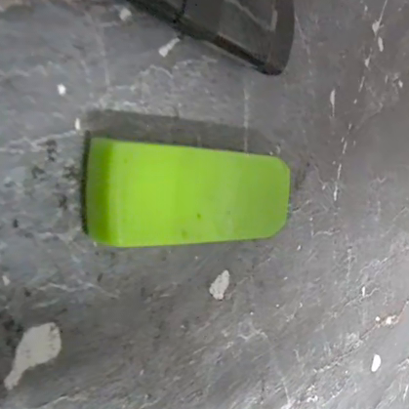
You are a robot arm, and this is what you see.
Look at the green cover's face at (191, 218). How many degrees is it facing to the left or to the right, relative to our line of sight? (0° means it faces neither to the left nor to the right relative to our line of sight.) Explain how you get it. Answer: Normal (right, down, forward): [0.76, 0.13, -0.64]
Result: 49 deg right
